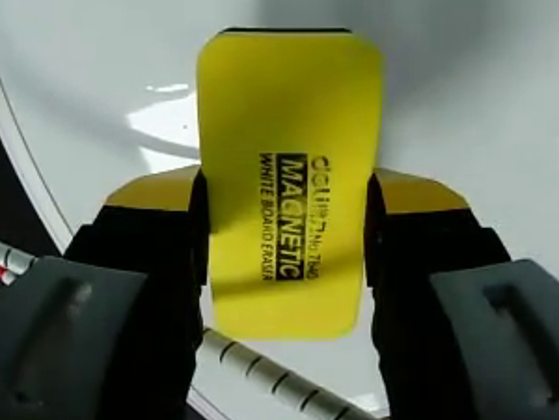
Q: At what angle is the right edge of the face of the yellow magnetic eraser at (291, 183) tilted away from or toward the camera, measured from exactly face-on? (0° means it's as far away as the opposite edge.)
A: 0 degrees.
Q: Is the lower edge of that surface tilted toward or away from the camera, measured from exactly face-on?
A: Away from the camera.
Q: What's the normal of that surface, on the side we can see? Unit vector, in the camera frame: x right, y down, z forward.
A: (-0.02, 0.46, -0.89)
